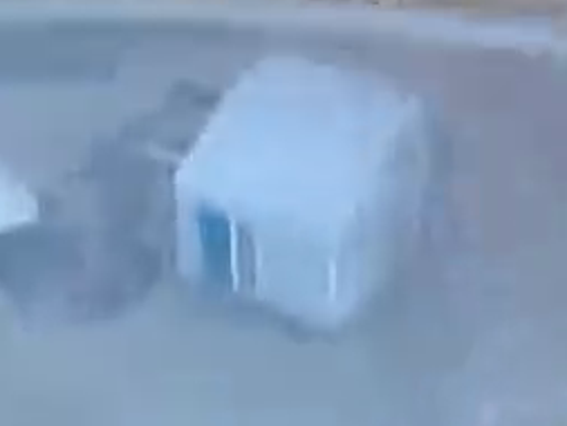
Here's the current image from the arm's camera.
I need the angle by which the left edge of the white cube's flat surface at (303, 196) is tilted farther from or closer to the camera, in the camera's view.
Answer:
closer by 1 deg
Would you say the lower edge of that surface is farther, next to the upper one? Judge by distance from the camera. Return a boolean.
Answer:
true
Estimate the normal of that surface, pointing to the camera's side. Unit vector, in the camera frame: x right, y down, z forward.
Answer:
(0.01, 0.52, -0.85)
